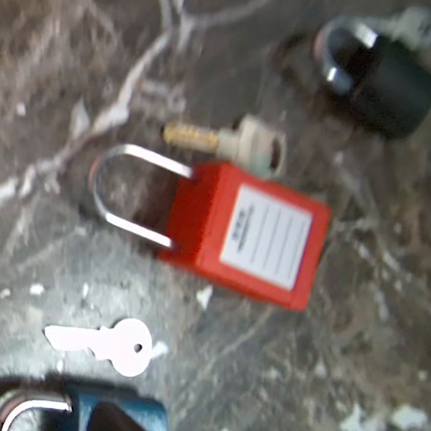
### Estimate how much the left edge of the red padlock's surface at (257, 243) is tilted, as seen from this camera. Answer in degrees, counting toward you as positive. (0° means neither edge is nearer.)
46

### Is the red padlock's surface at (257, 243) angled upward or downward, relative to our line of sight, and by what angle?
Downward by 4 degrees.

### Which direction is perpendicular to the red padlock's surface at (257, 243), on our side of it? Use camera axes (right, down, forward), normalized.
(0.68, 0.00, -0.74)

